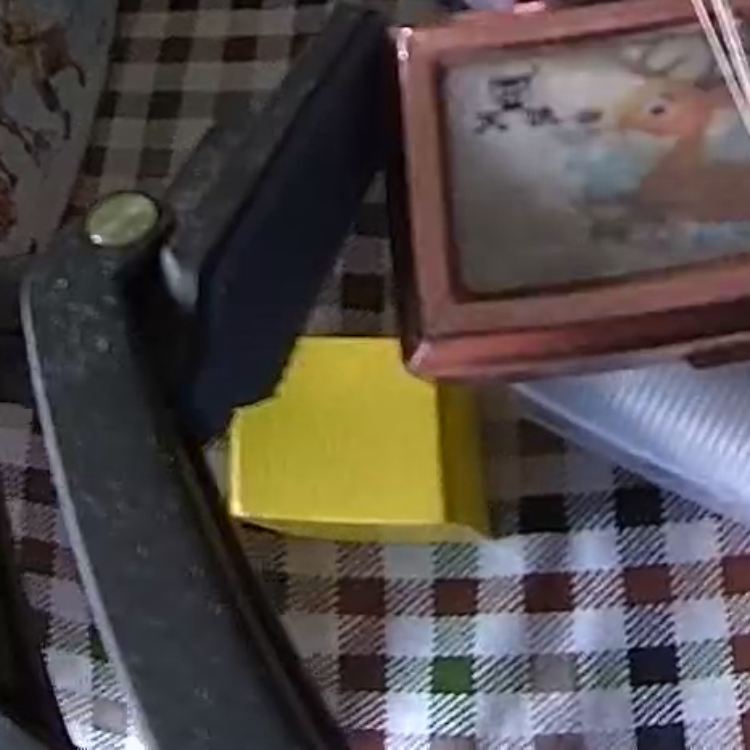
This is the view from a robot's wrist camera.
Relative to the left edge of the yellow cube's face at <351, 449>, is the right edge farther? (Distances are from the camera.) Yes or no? No.
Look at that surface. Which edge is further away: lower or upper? The upper edge.
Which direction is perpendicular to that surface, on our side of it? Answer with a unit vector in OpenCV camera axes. (-0.25, -0.24, -0.94)
